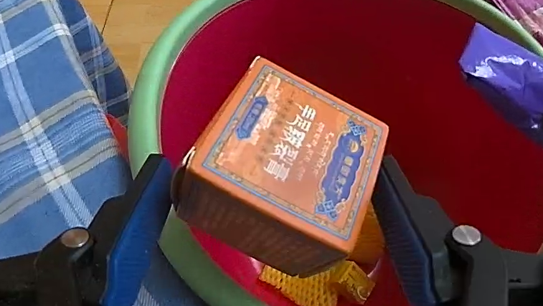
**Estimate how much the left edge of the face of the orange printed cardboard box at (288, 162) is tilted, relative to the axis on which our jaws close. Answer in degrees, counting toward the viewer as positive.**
15

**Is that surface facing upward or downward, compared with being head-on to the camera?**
upward

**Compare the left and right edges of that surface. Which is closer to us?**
the left edge

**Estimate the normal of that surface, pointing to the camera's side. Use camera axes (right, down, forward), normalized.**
x=0.27, y=-0.39, z=-0.88

